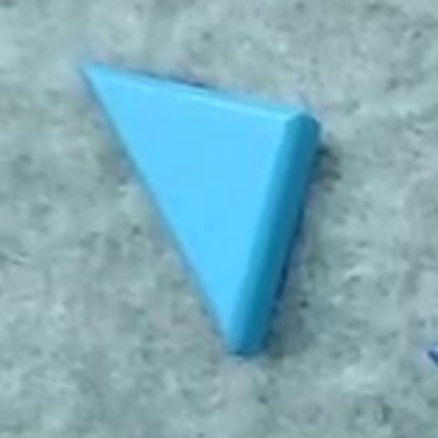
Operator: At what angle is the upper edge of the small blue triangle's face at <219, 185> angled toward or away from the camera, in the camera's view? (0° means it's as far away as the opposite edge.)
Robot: Away by 12°
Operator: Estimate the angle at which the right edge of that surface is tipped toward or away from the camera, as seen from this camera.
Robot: Toward by 28°
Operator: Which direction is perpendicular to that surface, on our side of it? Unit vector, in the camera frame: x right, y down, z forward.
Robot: (-0.47, -0.15, -0.87)
